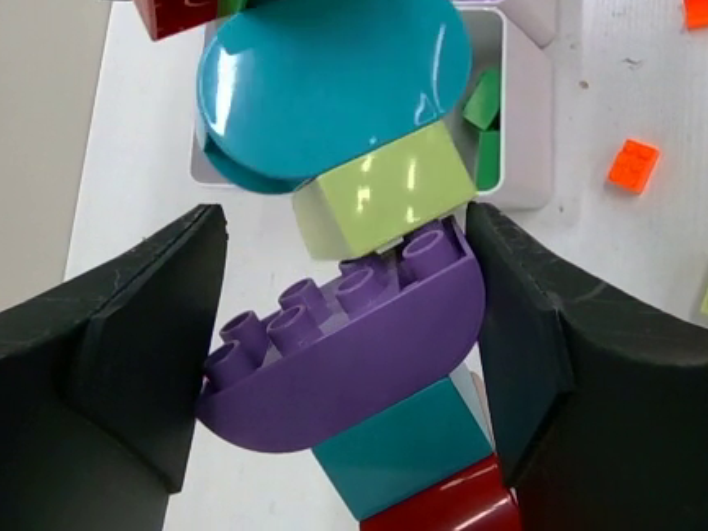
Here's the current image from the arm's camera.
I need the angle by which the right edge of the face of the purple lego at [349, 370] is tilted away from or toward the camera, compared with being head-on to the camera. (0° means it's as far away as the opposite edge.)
away by 4°
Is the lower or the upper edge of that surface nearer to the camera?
upper
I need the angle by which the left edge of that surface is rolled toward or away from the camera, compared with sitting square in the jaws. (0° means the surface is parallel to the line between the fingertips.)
toward by 5°
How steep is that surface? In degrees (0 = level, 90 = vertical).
44°
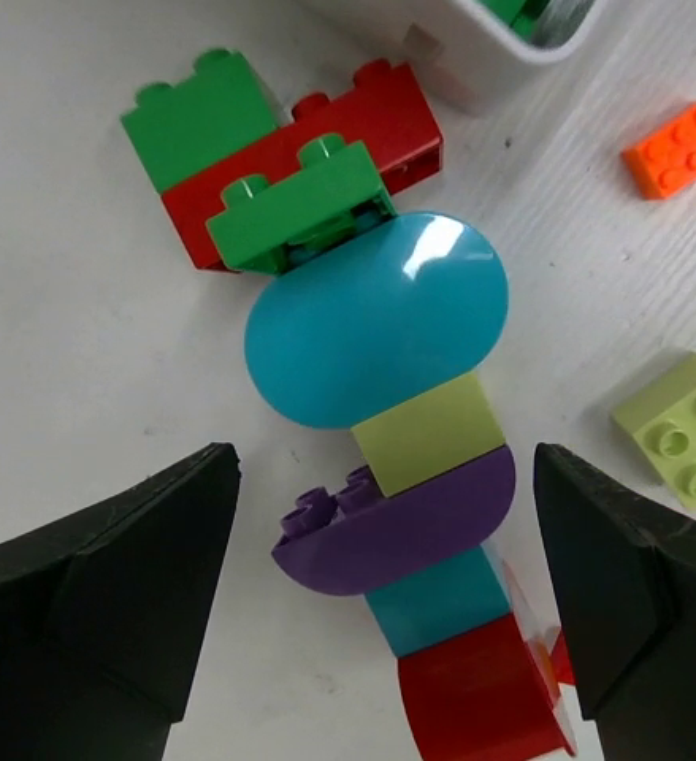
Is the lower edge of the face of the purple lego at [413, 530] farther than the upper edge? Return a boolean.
true
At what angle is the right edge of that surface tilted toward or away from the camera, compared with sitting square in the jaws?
toward by 1°
